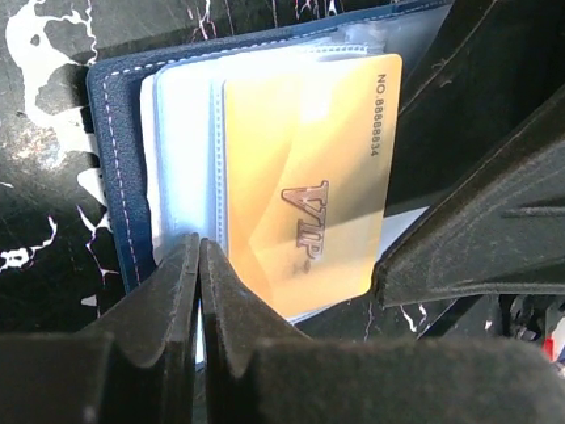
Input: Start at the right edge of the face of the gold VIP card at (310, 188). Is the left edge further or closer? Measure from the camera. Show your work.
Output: Normal (right, down, forward): (0.39, 0.48, -0.79)
Result: Closer
